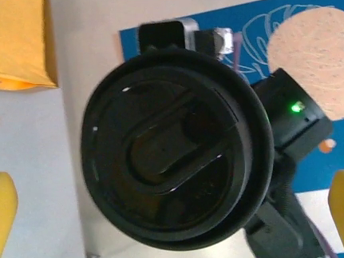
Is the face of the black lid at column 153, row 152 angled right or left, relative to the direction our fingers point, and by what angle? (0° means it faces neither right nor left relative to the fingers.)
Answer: 20° left.
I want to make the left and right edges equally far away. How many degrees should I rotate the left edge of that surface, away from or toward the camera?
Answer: Turn it 21° toward the camera.
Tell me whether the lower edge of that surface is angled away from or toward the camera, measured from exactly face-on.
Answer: Away from the camera.
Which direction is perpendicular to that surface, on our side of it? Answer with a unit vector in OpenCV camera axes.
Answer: x=-0.30, y=0.16, z=-0.94
